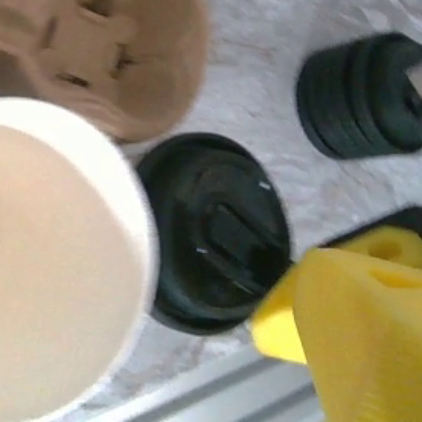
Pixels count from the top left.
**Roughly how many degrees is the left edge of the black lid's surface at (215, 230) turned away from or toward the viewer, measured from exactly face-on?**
36° toward the viewer

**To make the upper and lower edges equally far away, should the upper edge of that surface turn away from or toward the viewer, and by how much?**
turn it 3° away from the viewer

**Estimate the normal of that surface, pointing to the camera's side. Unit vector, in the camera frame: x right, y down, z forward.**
(0.59, 0.01, -0.81)

